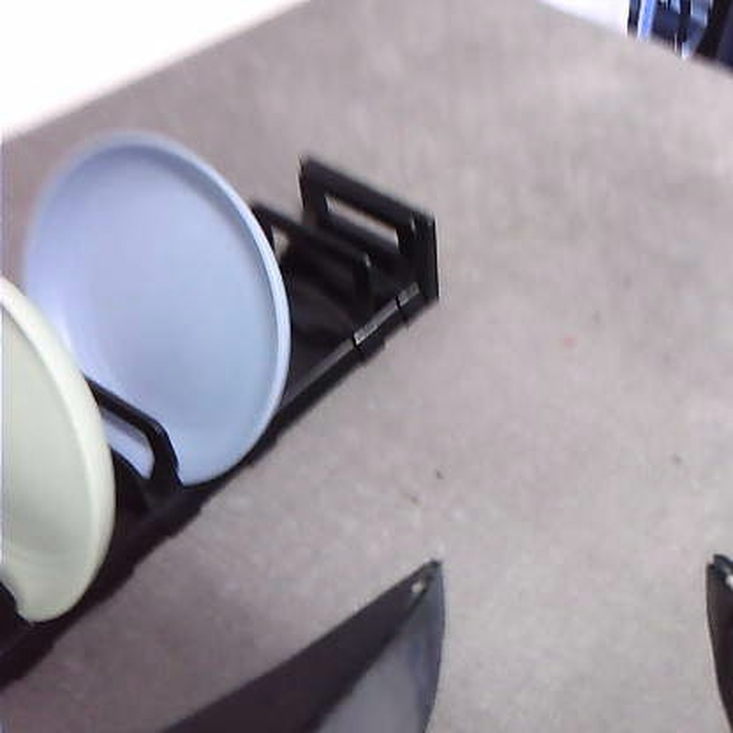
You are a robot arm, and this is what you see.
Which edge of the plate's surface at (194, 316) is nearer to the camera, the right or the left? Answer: Right.
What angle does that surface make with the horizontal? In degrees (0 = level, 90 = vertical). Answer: 49°.
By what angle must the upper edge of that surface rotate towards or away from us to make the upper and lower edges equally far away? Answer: 0°.
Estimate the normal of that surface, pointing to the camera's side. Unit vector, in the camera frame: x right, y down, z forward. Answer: x=-0.43, y=0.05, z=-0.90
